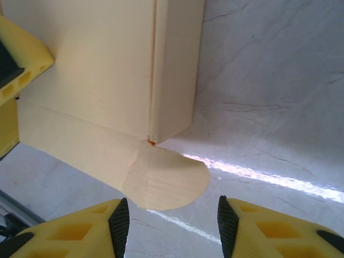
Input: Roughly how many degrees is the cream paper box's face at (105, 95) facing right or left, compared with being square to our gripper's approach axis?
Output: Left by 31 degrees
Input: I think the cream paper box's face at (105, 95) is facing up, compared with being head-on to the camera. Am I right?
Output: No
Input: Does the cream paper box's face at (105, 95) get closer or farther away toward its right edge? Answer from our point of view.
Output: Closer
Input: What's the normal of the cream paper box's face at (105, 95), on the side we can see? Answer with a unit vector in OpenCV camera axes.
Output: (-0.51, 0.23, -0.83)
